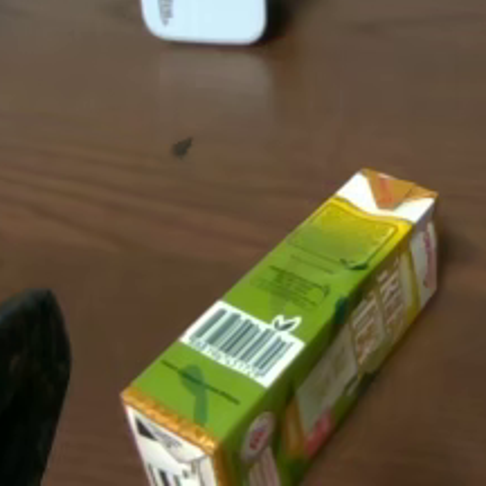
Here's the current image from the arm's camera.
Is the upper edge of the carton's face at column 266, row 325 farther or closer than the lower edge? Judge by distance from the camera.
farther
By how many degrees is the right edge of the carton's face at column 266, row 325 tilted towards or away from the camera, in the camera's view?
towards by 5°
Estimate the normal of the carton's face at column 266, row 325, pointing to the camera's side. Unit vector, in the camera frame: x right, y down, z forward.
[-0.08, -0.73, -0.68]
